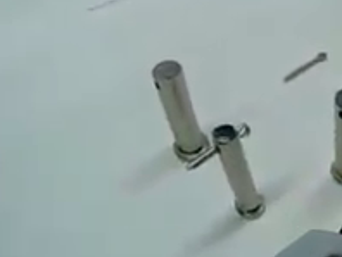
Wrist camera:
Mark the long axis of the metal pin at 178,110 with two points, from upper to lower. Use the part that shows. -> 164,60 and 196,158
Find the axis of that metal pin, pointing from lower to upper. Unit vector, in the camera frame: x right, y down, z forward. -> x=-0.25, y=-0.71, z=-0.66
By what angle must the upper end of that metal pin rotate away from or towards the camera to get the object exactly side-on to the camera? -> turn it away from the camera by 40 deg
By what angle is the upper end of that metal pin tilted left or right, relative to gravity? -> 0 deg
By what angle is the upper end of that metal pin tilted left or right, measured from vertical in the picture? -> left by 18 deg
